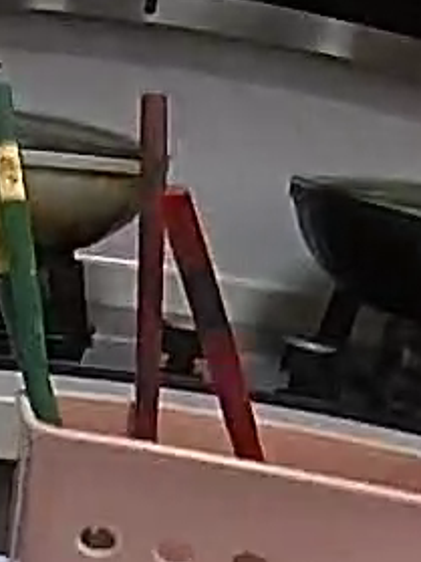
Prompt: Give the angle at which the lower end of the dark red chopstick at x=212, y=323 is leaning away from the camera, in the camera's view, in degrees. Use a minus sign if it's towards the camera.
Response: 24

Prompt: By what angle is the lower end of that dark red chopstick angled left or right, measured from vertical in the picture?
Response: right by 16°

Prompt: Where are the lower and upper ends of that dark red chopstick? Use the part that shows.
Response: x=250, y=462 and x=170, y=186

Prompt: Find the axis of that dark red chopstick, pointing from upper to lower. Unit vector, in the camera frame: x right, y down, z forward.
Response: (0.22, 0.90, 0.37)

